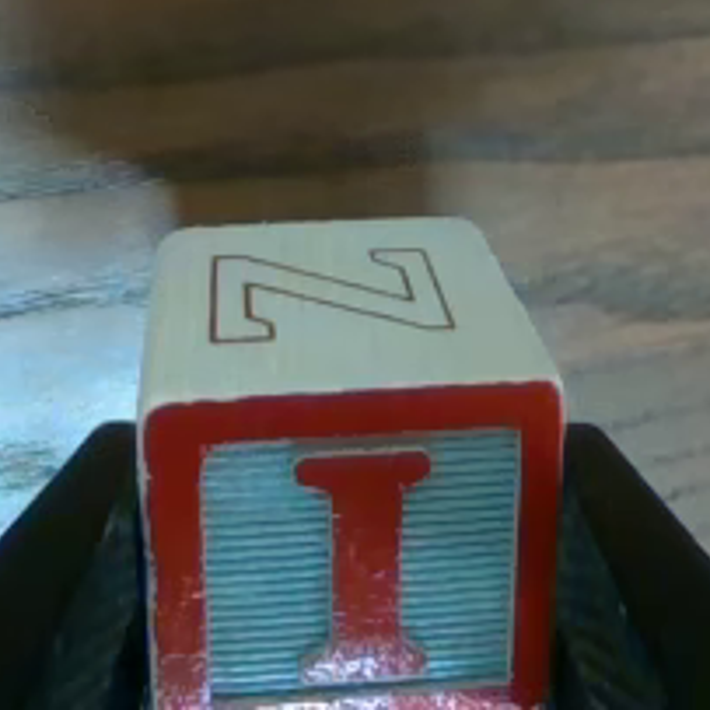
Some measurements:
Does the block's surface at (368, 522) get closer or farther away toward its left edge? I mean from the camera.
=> closer
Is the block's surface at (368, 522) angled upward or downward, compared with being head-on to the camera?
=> downward
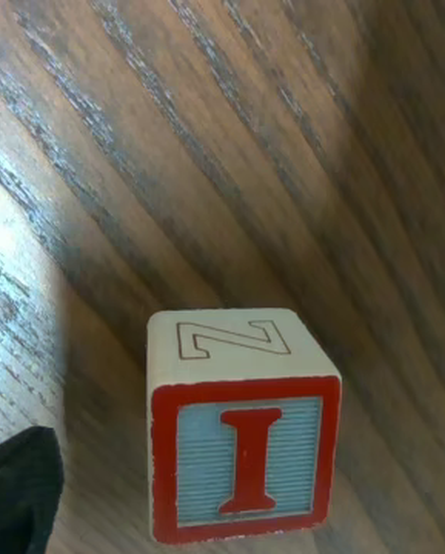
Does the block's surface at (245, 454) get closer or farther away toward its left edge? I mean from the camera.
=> closer
